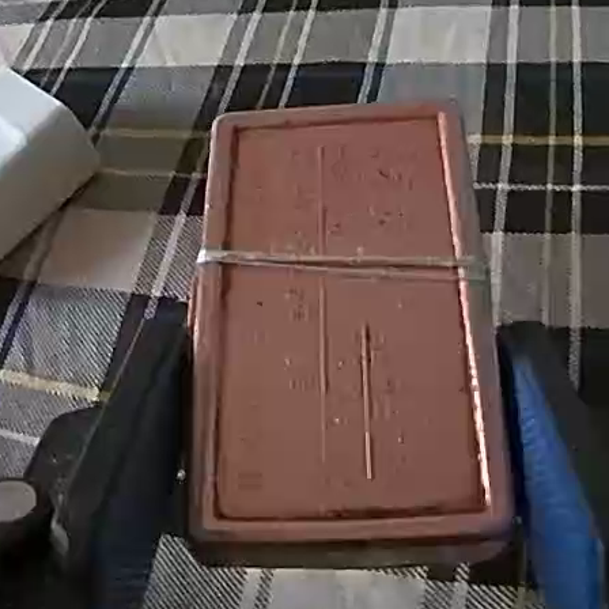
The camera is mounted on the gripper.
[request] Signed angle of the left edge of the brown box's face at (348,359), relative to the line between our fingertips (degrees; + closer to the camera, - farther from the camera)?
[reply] -5
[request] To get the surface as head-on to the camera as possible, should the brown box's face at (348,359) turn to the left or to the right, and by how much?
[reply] turn it to the right by 5°
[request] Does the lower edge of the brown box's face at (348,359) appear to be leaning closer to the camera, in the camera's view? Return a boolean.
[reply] true
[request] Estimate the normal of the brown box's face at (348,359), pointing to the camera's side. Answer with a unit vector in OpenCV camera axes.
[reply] [-0.12, -0.48, -0.87]
